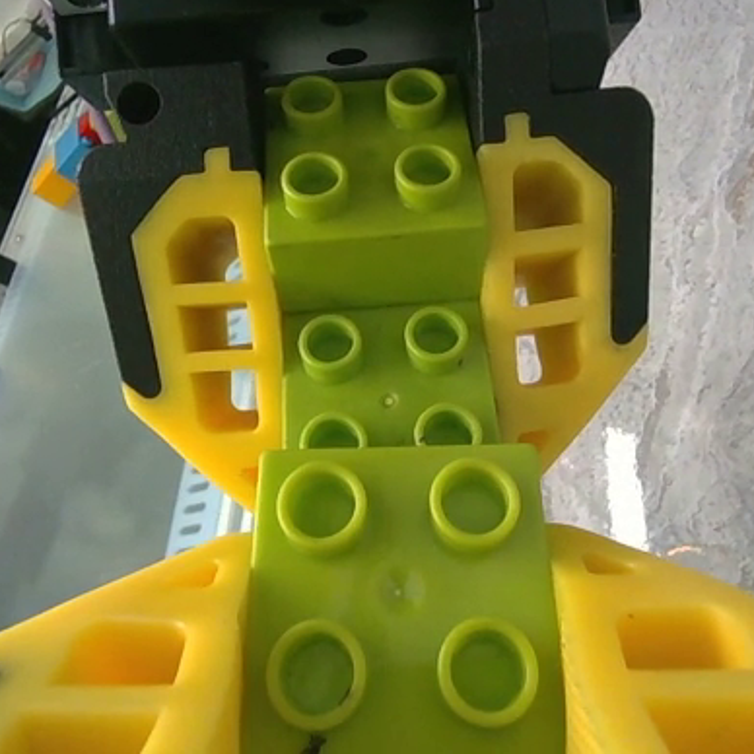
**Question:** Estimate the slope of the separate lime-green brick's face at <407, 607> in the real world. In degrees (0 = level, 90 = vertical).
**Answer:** 38 degrees

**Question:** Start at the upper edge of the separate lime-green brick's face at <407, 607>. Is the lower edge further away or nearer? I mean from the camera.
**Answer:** nearer

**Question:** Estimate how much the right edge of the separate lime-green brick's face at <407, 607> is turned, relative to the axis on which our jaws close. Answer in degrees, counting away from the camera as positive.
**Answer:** -2

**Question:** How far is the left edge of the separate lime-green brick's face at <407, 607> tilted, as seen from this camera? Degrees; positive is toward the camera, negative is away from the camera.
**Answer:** -2

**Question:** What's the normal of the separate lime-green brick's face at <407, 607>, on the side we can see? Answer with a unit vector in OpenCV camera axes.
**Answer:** [-0.06, -0.48, -0.88]

